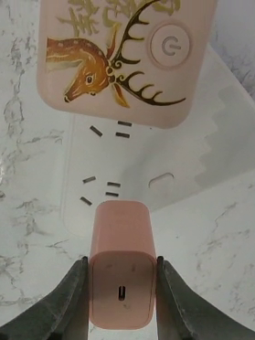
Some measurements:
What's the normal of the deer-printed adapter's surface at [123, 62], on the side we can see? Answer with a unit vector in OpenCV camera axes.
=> x=0.02, y=0.37, z=-0.93
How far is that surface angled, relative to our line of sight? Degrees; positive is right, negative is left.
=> 1
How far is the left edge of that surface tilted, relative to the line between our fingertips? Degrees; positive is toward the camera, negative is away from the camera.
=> 1
